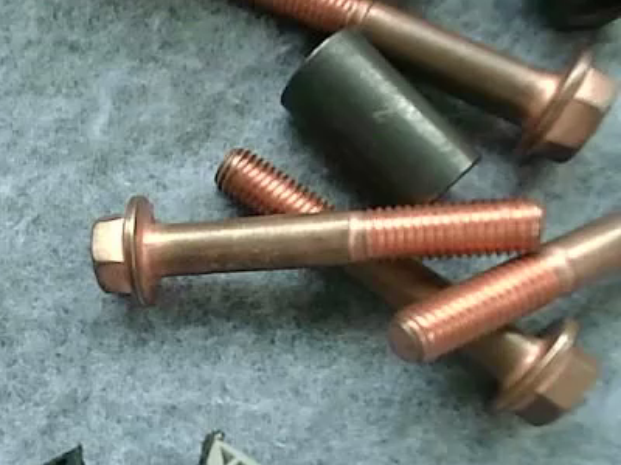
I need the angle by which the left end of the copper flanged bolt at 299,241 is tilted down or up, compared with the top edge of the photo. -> 4° down
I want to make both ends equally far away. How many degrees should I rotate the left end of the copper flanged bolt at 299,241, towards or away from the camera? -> turn it 1° away from the camera
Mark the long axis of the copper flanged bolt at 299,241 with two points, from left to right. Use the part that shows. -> 92,255 and 542,225
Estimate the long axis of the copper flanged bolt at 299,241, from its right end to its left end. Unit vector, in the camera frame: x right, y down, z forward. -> [-1.00, 0.05, -0.04]
